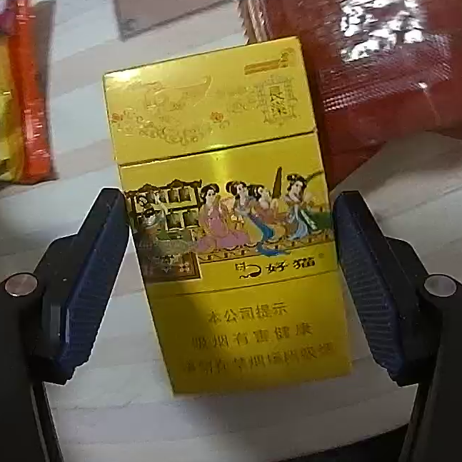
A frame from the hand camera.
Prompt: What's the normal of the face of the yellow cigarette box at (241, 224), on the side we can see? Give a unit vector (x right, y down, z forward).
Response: [-0.06, 0.17, -0.98]

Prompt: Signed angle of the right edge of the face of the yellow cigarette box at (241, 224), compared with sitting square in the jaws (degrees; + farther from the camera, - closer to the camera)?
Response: -4

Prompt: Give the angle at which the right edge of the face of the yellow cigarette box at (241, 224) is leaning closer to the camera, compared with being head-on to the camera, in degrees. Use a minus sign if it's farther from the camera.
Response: 2

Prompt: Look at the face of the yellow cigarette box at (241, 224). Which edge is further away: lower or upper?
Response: The lower edge

